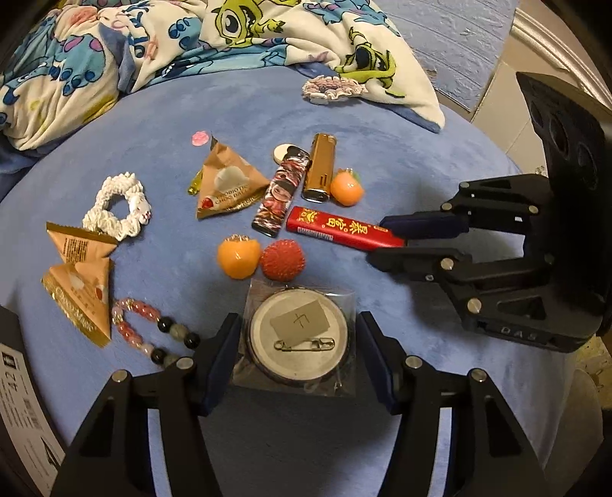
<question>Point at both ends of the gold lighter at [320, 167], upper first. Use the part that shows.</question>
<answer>[327, 134] and [313, 201]</answer>
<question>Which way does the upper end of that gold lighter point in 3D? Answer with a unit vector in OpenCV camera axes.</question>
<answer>x=0.16, y=-0.84, z=0.51</answer>
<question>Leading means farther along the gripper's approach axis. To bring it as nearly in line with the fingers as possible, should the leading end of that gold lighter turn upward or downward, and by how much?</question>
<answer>turn it 46° down</answer>
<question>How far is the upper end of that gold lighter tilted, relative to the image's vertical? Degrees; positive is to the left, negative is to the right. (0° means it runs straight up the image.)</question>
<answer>-11</answer>
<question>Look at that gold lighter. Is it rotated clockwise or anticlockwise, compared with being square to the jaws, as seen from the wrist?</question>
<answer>clockwise</answer>
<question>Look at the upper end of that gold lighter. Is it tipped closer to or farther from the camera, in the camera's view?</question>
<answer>farther</answer>
